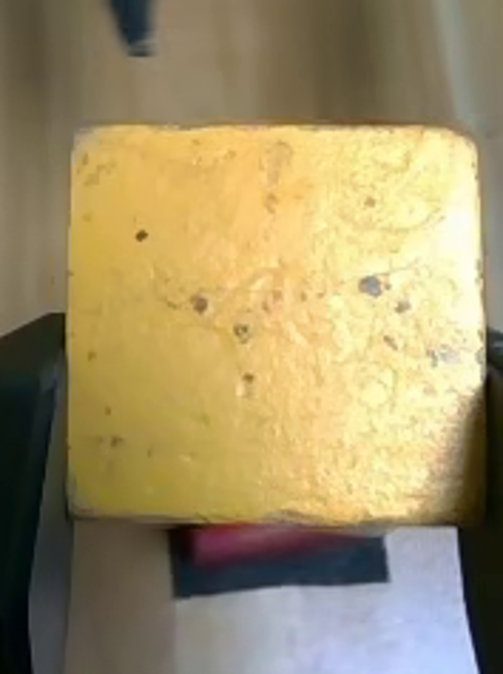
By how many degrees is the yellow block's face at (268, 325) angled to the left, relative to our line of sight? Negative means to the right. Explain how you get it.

Normal (right, down, forward): [0.06, -0.13, -0.99]
Result: -5

